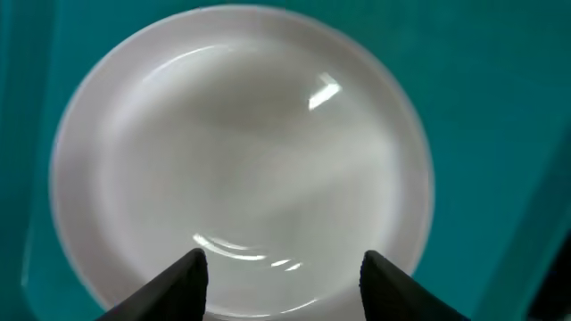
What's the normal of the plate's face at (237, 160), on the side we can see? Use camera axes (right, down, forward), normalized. x=0.03, y=0.20, z=-0.98
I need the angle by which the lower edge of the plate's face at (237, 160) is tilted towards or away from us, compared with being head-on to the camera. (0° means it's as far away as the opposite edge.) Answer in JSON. {"direction": "away", "degrees": 12}
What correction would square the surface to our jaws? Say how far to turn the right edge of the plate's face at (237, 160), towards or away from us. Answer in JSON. {"turn": "towards", "degrees": 2}
